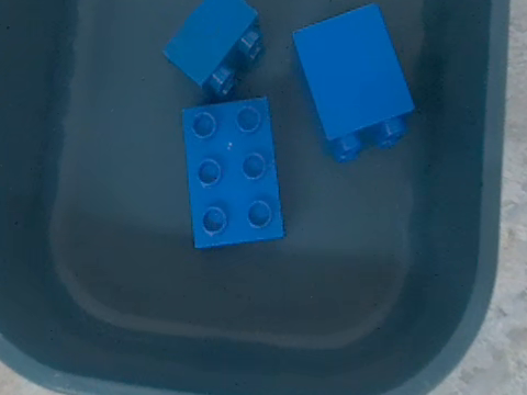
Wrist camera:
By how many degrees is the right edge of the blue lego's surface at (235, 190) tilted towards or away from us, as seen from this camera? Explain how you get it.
Normal (right, down, forward): (-0.06, -0.12, -0.99)
Result: Towards by 5°
